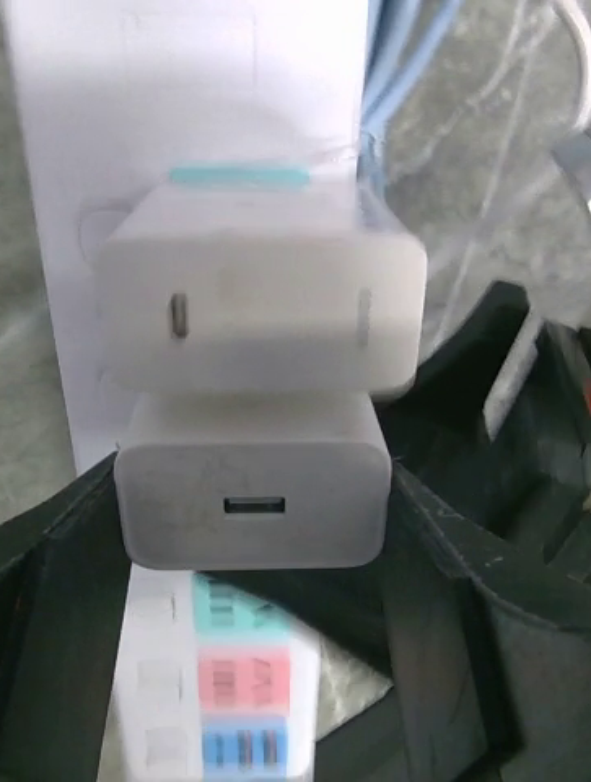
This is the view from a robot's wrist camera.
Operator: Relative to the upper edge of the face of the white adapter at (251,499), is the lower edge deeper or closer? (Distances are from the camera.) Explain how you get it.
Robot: Normal (right, down, forward): [0.06, 0.42, -0.91]
Result: Deeper
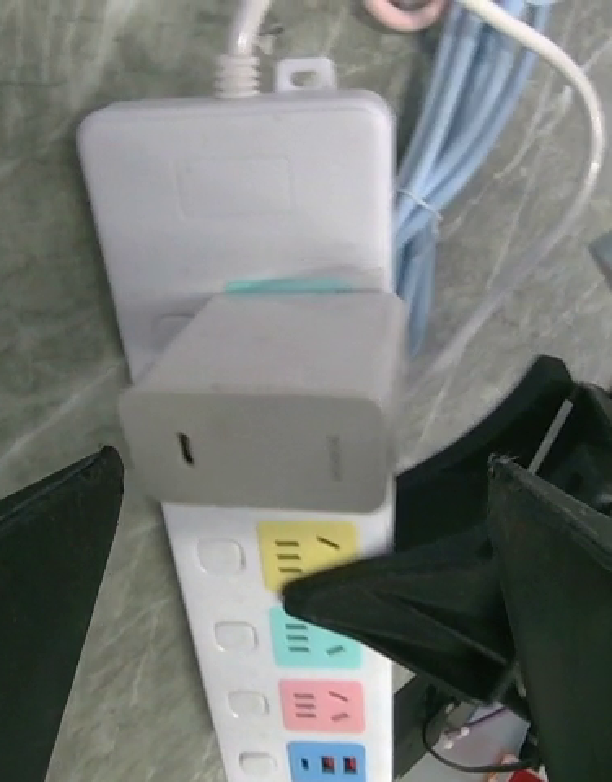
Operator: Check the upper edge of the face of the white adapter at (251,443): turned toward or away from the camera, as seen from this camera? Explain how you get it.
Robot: Normal (right, down, forward): [-0.11, 0.47, -0.88]
Result: Toward
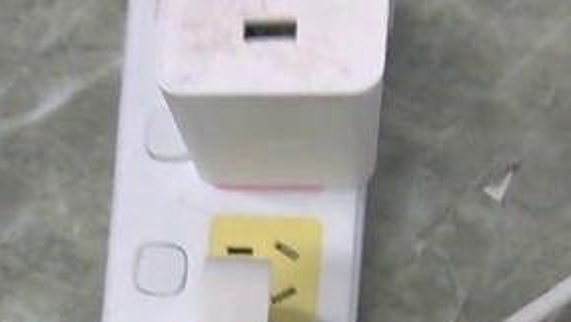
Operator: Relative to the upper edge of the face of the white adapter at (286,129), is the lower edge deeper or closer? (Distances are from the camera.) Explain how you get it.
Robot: Normal (right, down, forward): [-0.06, 0.90, -0.43]
Result: Deeper
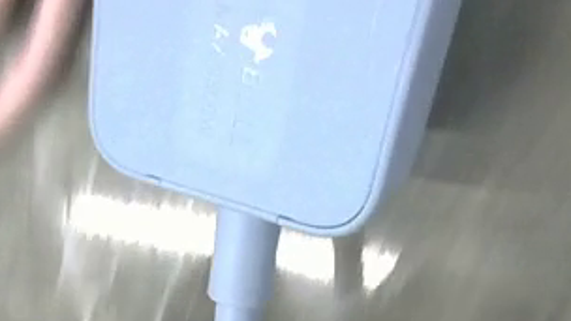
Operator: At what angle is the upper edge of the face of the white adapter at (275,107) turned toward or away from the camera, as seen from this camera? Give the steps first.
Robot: Normal (right, down, forward): [-0.36, 0.13, -0.92]
Result: 5 degrees toward
